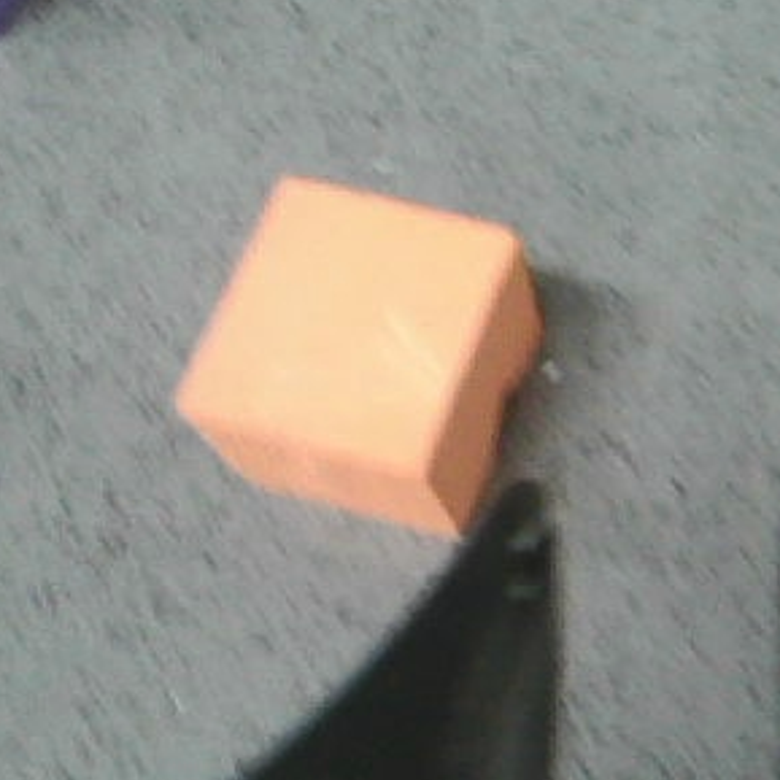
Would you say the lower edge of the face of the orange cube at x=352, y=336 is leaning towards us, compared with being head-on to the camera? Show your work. Normal (right, down, forward): (-0.18, -0.33, -0.93)
Result: Yes
